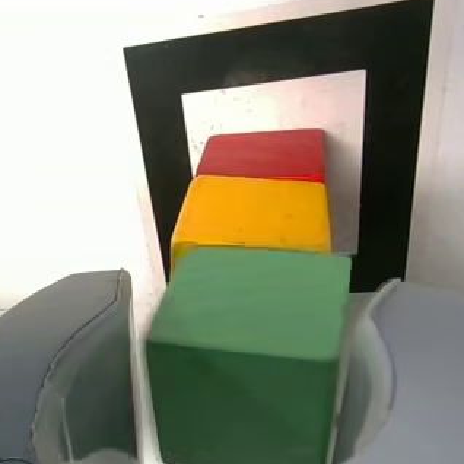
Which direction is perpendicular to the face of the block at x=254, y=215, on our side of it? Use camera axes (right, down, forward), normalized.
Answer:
x=0.03, y=-0.86, z=-0.50
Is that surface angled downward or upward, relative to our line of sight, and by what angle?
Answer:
61 degrees up
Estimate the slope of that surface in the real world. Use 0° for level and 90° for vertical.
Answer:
89 degrees
